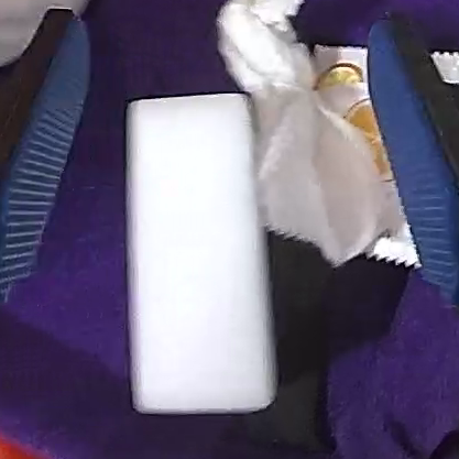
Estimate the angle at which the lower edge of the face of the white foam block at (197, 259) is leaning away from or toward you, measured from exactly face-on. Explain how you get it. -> Normal (right, down, forward): x=-0.13, y=-0.12, z=-0.98
Result: 5 degrees toward me
